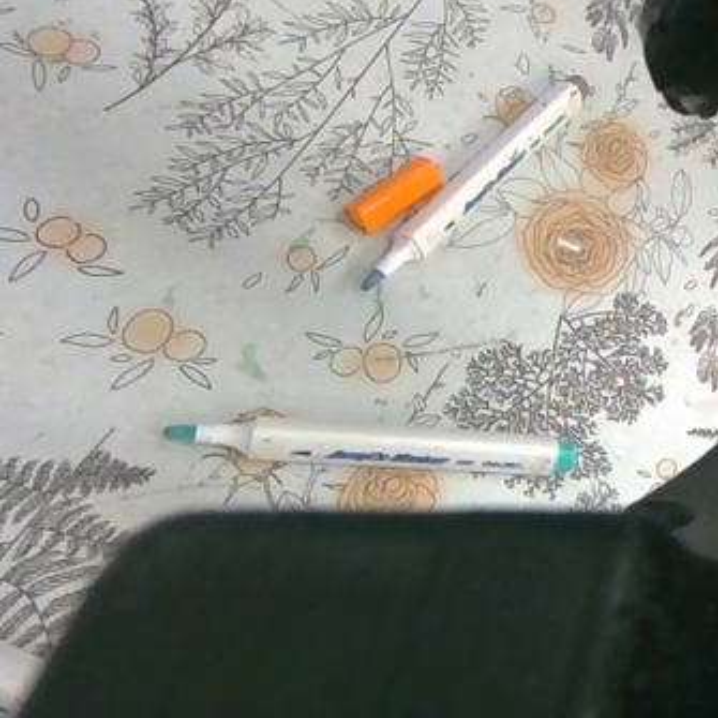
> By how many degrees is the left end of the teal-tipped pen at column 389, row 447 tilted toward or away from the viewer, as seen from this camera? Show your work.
Ends: left column 162, row 434; right column 579, row 459
Axis, right to left (right, down, forward): [-0.99, -0.15, -0.03]
Result: 4 degrees toward the viewer
